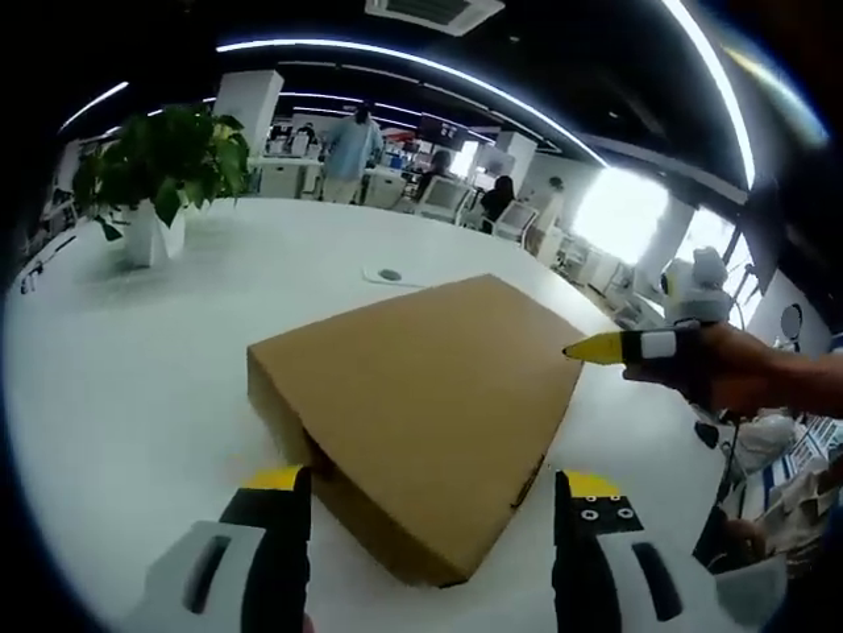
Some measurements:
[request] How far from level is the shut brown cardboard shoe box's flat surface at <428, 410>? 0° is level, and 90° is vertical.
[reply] 1 degree
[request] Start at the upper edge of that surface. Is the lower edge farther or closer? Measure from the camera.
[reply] closer
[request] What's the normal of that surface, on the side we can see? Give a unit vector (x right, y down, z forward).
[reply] x=0.29, y=-0.81, z=-0.51
